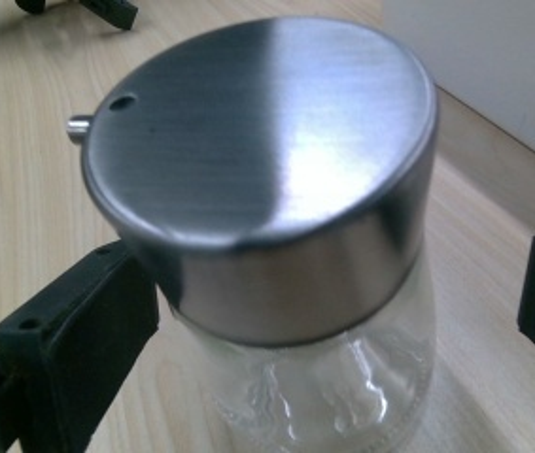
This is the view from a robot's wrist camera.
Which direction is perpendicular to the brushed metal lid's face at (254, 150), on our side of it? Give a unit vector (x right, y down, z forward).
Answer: [-0.19, -0.60, -0.78]
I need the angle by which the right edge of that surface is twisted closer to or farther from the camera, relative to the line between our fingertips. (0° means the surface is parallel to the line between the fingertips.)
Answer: 8° closer
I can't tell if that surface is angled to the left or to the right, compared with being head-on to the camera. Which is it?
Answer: left
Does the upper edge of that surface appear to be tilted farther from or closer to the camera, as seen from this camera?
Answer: farther
